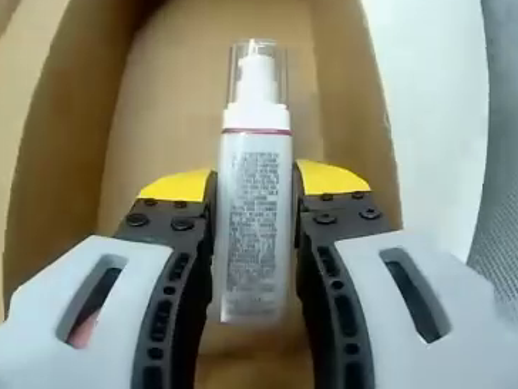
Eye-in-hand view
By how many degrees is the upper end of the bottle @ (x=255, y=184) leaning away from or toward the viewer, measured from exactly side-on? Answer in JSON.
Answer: {"direction": "away", "degrees": 4}
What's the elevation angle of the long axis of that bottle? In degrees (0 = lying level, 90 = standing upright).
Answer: 4°.
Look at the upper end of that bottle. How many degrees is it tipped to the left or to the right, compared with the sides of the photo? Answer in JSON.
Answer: {"direction": "right", "degrees": 1}
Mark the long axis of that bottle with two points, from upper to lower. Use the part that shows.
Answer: (x=257, y=39) and (x=251, y=324)
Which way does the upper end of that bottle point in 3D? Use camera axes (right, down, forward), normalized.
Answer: x=0.02, y=-1.00, z=0.02
